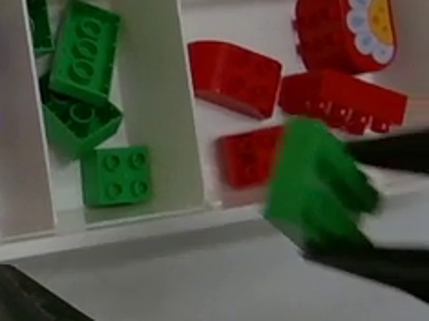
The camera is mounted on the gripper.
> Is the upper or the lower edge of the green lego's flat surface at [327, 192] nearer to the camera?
The upper edge
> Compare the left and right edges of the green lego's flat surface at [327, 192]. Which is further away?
The right edge
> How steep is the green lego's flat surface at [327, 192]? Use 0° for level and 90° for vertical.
22 degrees
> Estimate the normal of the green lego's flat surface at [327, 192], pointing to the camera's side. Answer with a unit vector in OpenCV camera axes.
(0.86, 0.08, -0.50)
